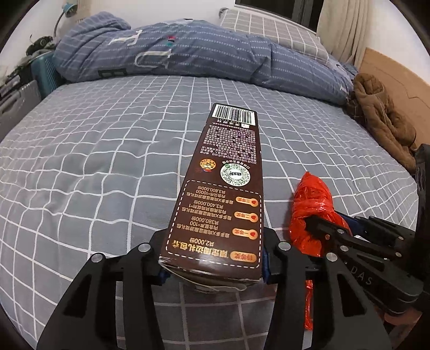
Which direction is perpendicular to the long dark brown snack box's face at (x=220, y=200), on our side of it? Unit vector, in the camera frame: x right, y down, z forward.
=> [0.06, -0.64, -0.77]
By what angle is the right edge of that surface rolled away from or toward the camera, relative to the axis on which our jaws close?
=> Away by 2 degrees.
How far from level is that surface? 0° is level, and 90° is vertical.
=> 6 degrees.
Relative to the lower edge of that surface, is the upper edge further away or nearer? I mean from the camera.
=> Further away.
